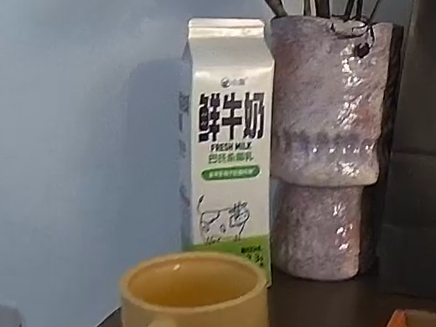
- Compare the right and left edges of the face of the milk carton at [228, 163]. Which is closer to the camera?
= left
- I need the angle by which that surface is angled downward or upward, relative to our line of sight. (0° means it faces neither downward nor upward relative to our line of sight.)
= down by 10°
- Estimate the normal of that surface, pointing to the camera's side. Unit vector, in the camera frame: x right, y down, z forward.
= x=0.23, y=0.17, z=-0.96
